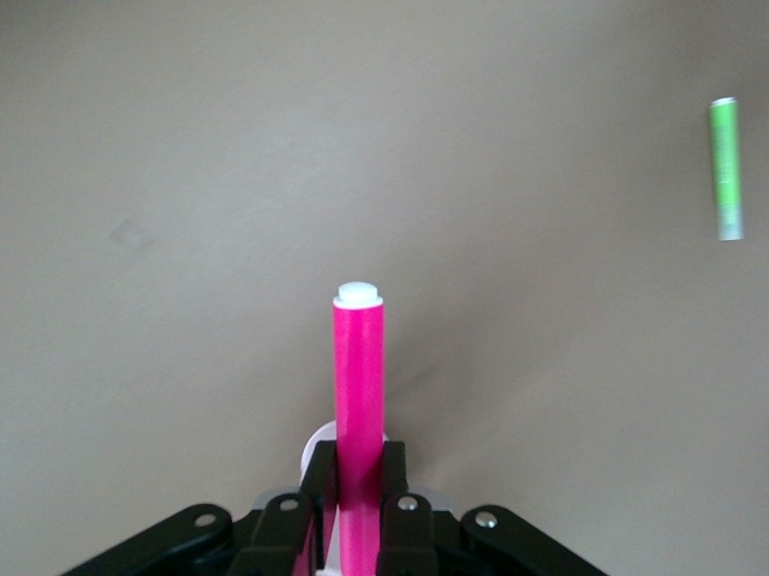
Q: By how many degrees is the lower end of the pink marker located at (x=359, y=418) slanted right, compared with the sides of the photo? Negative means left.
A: 0
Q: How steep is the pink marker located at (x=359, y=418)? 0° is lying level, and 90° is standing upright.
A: 1 degree
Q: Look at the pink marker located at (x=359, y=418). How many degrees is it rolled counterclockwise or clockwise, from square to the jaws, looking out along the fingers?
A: clockwise by 1 degree
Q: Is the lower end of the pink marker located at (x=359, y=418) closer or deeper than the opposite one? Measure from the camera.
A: deeper
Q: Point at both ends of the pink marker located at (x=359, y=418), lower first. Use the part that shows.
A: (x=360, y=575) and (x=358, y=282)
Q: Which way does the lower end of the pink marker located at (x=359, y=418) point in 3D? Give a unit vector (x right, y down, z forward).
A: [0.00, 0.99, 0.14]
